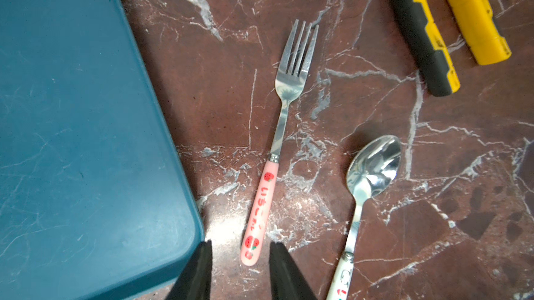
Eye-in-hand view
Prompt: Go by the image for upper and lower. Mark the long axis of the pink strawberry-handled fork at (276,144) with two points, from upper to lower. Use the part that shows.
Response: (305,20) and (247,265)

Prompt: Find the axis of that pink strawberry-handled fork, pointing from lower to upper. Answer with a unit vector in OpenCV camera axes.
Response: (0.25, -0.97, 0.00)

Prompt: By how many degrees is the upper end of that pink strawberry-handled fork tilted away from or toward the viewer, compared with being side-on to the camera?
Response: 3° away

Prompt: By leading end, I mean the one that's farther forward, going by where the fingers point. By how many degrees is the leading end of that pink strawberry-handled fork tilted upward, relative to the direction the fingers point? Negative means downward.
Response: 62

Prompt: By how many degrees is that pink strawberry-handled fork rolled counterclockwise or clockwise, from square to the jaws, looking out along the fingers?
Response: 16° CW

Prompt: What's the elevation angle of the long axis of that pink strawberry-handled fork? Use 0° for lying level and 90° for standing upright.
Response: 5°

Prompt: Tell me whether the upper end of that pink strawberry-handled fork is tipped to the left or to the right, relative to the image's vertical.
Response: right

